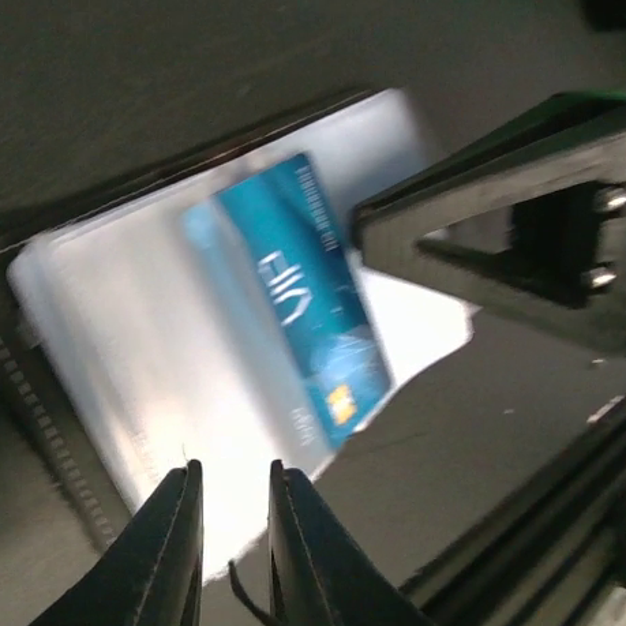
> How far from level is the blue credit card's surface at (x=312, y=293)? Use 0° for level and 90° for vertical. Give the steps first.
Normal (right, down, forward): [0.66, 0.00, -0.75]
Up: [0.69, -0.02, -0.72]
Result: 3°.
